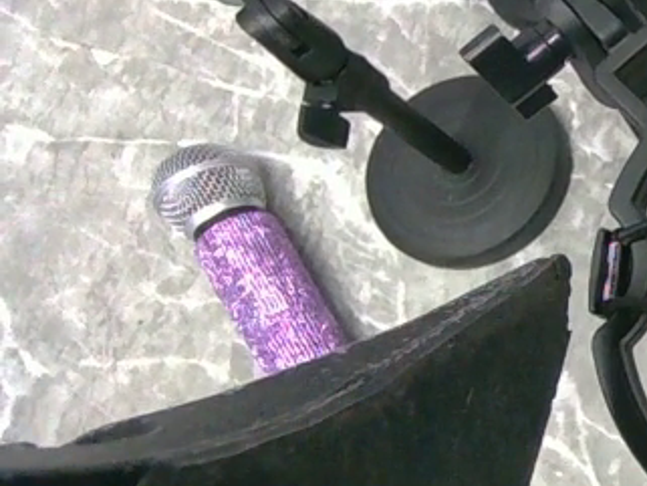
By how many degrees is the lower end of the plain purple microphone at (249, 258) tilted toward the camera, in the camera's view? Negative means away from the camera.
30
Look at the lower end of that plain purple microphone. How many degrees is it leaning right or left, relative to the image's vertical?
right by 28°
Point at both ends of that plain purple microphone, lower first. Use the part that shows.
(306, 365) and (188, 146)
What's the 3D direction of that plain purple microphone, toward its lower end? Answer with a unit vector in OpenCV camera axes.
(0.40, 0.78, -0.48)
